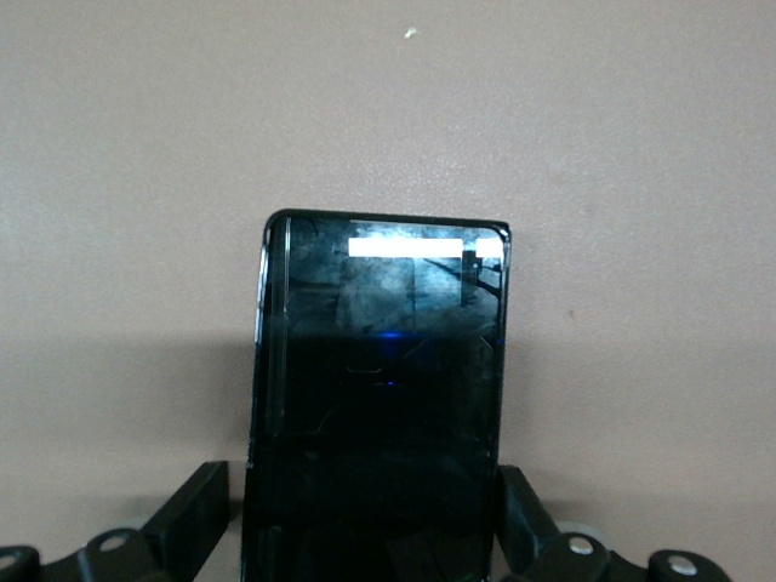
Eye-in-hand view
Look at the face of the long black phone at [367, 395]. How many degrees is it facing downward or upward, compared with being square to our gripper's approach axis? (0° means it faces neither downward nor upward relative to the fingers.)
6 degrees up
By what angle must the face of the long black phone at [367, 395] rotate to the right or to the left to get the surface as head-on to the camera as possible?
Turn it 2 degrees right
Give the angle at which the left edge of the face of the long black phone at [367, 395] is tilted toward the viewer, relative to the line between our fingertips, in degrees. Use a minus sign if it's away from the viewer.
1
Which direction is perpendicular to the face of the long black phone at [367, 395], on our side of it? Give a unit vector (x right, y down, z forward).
(0.00, -0.03, -1.00)
